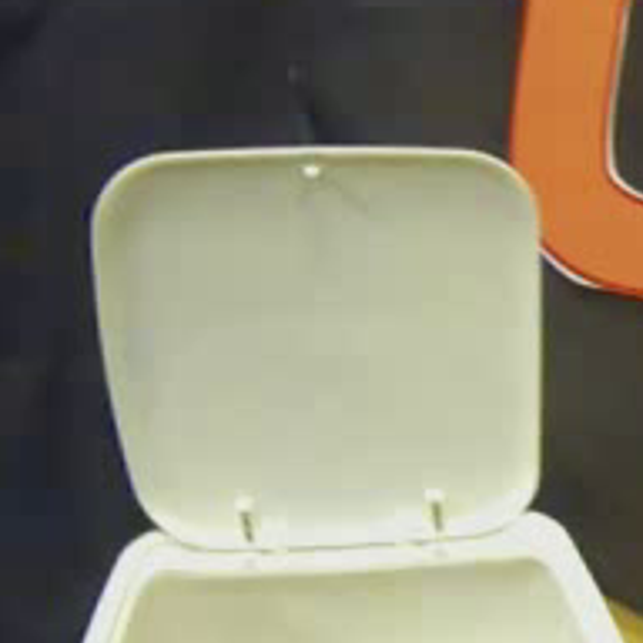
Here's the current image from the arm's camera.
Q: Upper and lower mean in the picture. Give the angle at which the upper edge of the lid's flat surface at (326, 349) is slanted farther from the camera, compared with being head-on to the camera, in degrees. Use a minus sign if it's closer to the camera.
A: -18
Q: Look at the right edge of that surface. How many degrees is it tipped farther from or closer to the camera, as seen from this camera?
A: 0 degrees
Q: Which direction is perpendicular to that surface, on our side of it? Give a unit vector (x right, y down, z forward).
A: [-0.01, 0.28, -0.96]
